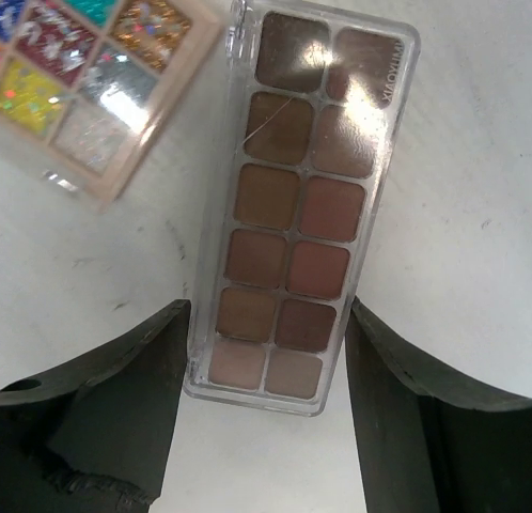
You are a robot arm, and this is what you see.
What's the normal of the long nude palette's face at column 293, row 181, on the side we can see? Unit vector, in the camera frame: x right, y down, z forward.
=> x=-0.09, y=0.31, z=-0.95
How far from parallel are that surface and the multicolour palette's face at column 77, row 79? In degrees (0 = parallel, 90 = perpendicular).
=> 11 deg
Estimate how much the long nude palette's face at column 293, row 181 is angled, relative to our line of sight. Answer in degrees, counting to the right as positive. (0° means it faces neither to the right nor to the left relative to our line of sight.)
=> -1
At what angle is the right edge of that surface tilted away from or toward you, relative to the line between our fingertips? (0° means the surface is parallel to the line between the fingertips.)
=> toward me by 2 deg
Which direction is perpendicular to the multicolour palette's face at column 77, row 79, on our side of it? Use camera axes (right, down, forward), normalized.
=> x=0.04, y=0.44, z=-0.90
